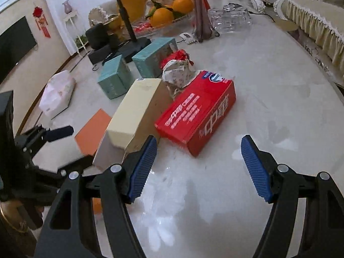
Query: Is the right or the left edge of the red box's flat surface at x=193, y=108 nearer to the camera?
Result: The right edge
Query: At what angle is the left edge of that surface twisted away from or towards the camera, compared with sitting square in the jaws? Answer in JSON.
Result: {"direction": "away", "degrees": 8}
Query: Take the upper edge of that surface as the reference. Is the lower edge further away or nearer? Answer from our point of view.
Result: Nearer
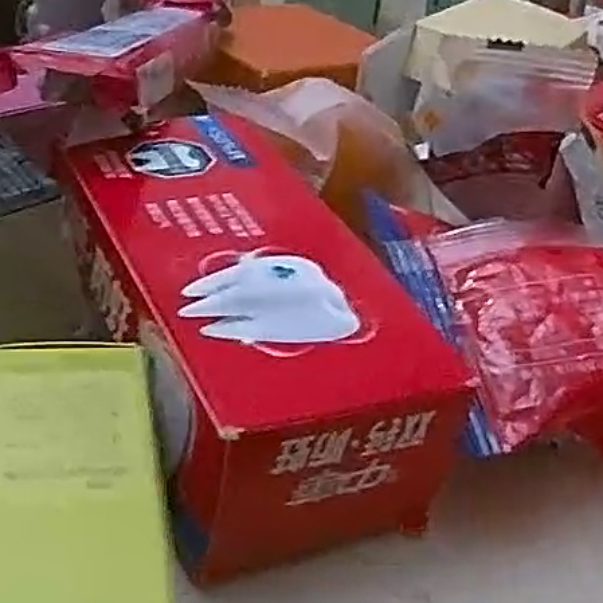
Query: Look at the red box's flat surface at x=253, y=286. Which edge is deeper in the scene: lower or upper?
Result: The upper edge
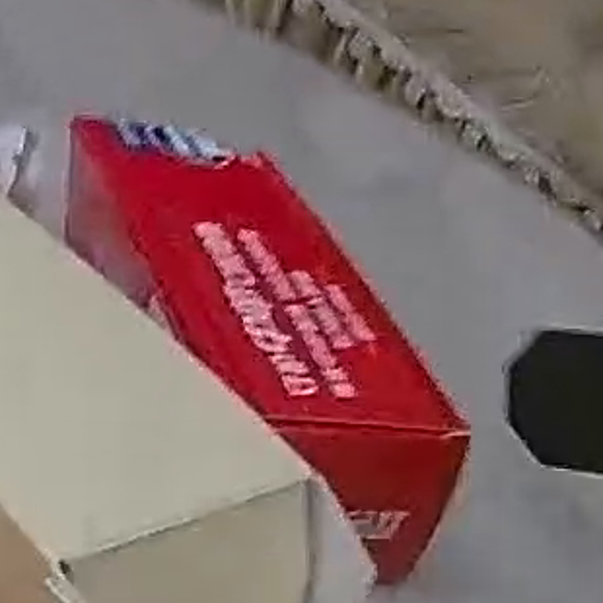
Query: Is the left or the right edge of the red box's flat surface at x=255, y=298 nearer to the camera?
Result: The left edge
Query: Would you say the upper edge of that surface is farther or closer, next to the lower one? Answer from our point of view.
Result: Farther
